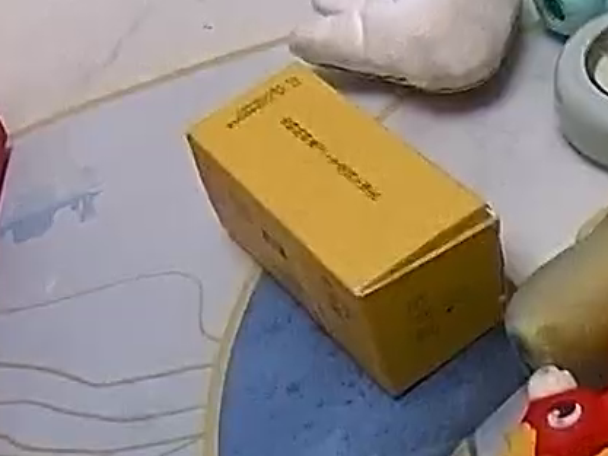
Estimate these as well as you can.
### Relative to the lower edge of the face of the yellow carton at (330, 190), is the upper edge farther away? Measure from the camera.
yes

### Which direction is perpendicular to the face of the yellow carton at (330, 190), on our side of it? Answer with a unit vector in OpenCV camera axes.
(-0.27, -0.68, -0.68)

